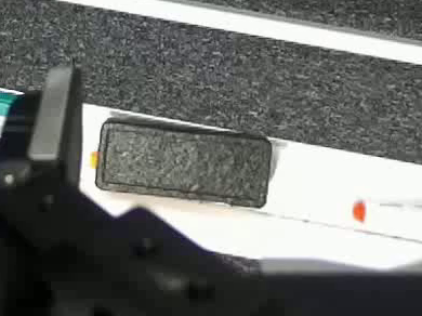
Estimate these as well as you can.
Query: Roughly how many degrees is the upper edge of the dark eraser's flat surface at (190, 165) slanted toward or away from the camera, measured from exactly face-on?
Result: 6° toward.
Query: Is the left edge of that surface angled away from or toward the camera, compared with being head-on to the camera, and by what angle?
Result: 3° toward.
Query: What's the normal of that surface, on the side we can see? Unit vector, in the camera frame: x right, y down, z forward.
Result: [0.07, 0.09, -0.99]
